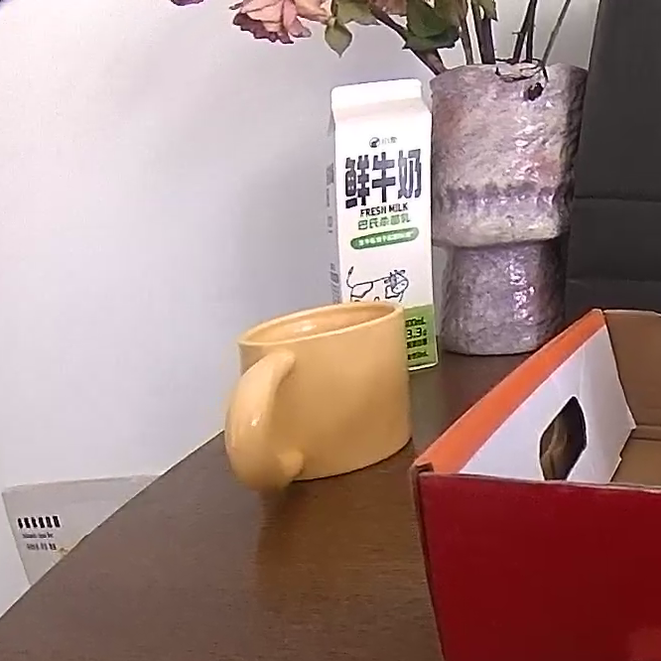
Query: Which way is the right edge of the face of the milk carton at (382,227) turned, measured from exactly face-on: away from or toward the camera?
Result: away
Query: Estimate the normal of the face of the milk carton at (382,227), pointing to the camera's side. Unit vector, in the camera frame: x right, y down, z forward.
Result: x=0.13, y=0.13, z=-0.98
